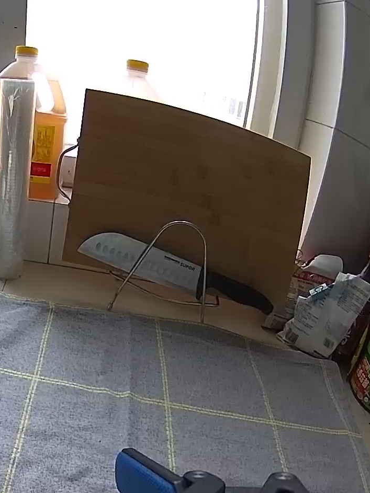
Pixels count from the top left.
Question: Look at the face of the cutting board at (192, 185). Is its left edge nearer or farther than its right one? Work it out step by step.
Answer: Normal (right, down, forward): (0.26, 0.10, -0.96)
Result: Nearer

